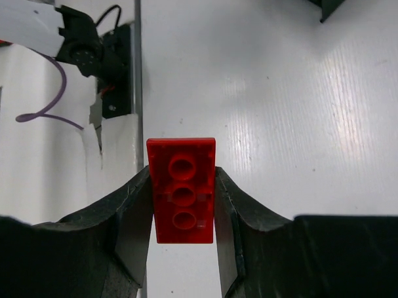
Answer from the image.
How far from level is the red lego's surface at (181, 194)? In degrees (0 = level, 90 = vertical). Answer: 43 deg
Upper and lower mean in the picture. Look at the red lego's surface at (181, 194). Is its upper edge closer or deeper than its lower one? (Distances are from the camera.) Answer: closer
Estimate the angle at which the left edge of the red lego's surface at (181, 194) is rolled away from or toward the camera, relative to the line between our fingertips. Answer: away by 1 deg
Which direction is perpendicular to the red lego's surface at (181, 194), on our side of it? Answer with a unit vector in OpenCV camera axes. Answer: [-0.02, 0.46, -0.89]
